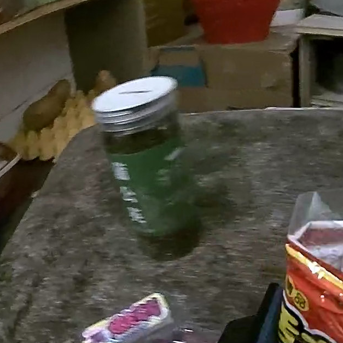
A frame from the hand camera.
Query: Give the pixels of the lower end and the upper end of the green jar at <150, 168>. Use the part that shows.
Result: <180, 253> and <128, 81>
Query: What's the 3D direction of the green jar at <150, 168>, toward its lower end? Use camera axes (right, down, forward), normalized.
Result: (0.26, 0.85, 0.45)
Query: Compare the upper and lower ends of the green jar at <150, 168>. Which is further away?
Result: lower
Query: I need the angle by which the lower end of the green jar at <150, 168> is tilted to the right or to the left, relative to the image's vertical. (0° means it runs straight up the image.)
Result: 17 degrees right
